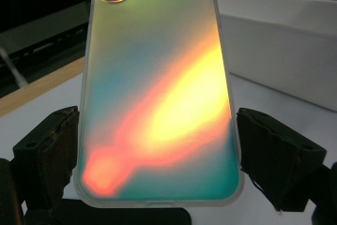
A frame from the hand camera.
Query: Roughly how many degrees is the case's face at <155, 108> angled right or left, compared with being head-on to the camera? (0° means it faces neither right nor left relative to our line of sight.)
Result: right by 1°
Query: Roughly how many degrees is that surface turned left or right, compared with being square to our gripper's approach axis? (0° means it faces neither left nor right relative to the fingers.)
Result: left by 4°
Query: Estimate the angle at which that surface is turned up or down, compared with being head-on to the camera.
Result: up by 16°
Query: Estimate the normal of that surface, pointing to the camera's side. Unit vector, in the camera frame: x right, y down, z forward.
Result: [0.08, -0.25, -0.97]
